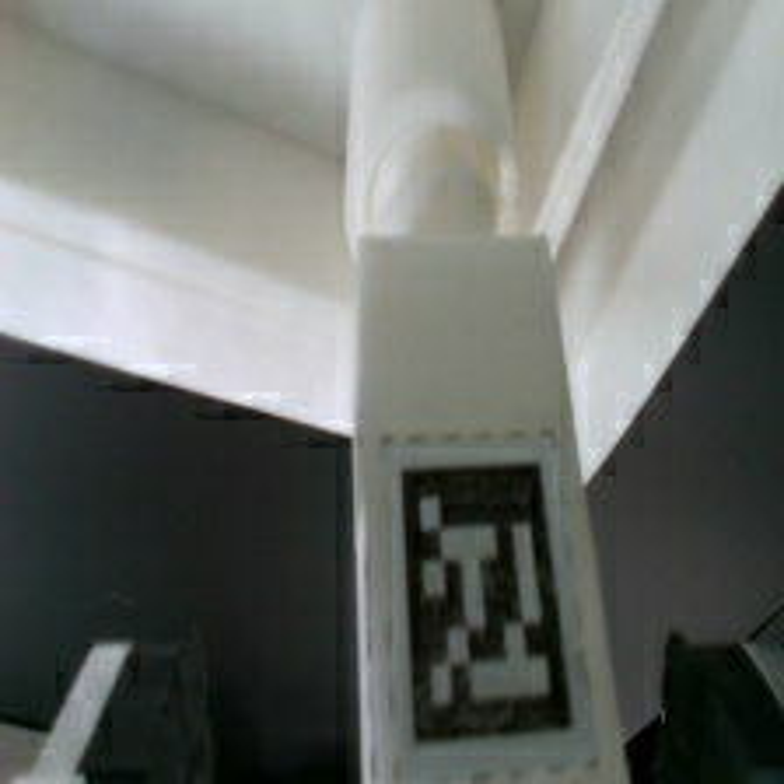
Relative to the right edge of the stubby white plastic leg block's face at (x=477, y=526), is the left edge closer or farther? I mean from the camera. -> Closer.
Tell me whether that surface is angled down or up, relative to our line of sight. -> Up.
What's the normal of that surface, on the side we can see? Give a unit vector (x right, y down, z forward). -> x=0.08, y=-0.45, z=-0.89
